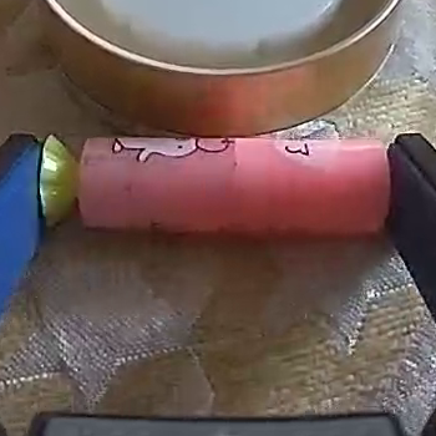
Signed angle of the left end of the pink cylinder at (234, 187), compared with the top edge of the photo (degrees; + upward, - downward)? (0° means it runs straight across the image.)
0

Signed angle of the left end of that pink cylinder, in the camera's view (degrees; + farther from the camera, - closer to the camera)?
6

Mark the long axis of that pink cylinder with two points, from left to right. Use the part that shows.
(78, 186) and (389, 183)

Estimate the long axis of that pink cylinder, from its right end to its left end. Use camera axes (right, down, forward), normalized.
(-0.99, 0.00, 0.11)

